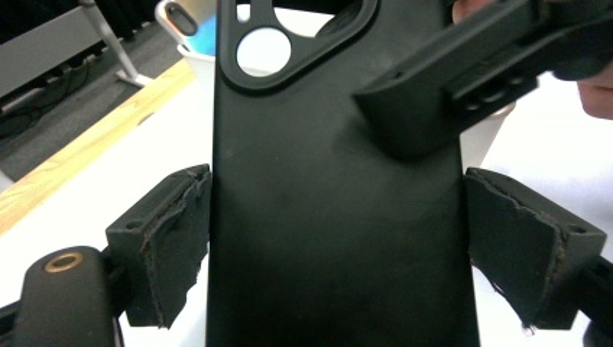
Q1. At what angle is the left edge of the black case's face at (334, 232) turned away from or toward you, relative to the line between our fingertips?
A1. 6° away

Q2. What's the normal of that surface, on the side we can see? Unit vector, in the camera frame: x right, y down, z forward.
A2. x=-0.11, y=-0.17, z=-0.98

